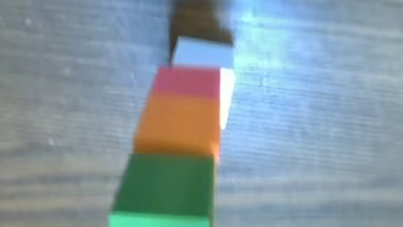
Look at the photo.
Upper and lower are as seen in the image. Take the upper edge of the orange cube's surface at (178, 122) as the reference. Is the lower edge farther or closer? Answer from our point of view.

Closer

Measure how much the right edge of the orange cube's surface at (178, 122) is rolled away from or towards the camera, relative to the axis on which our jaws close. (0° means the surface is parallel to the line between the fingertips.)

0°

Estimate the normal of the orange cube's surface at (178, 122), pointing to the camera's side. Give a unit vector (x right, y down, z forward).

[0.03, -0.83, -0.55]

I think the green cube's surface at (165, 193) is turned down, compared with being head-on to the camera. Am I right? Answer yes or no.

No

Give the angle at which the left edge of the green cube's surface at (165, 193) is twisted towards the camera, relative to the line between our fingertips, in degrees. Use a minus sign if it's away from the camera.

-3

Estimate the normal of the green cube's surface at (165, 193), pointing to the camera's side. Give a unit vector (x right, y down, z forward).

[-0.02, -0.81, -0.59]

